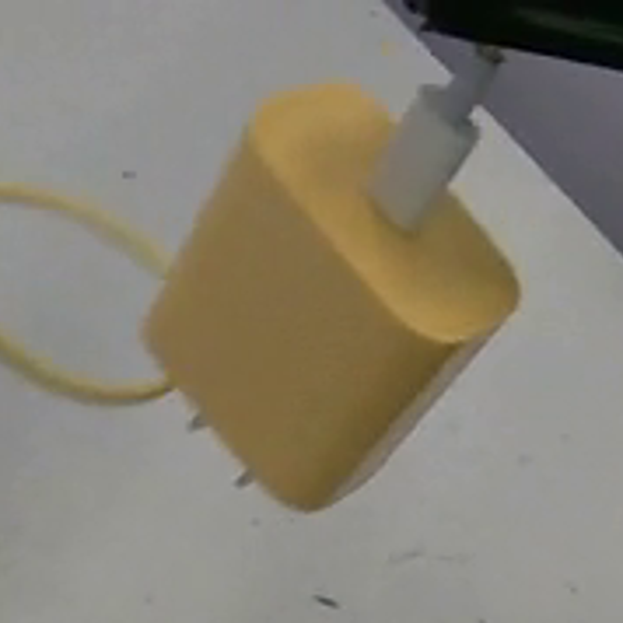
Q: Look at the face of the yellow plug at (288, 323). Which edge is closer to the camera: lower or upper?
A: Upper.
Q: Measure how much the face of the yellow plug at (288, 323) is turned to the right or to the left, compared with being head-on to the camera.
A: 35 degrees left.
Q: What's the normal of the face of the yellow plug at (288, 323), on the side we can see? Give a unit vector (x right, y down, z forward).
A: [-0.54, 0.28, -0.80]
